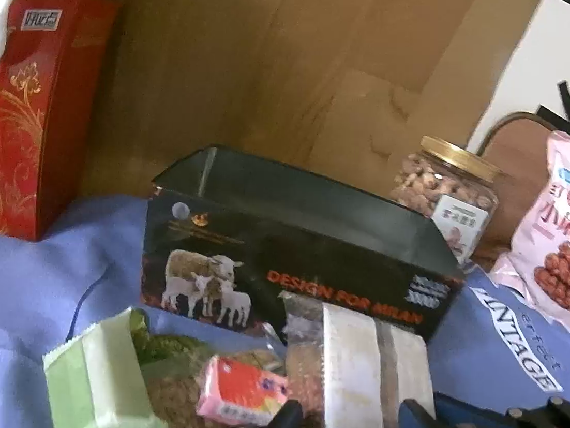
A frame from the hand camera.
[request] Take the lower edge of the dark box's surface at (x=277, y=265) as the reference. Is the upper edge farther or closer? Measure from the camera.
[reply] closer
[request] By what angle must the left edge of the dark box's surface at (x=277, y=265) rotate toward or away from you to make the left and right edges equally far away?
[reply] turn it toward me by 7 degrees
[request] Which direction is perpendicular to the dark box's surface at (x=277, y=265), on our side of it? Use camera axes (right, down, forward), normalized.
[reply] x=-0.10, y=0.32, z=-0.94
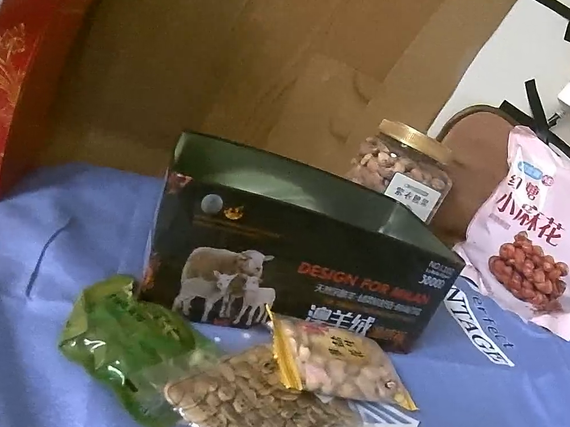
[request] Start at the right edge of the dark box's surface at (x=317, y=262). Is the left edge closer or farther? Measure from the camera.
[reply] closer
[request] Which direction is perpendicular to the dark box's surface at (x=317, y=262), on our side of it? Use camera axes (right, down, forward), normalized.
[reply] x=0.21, y=0.38, z=-0.90
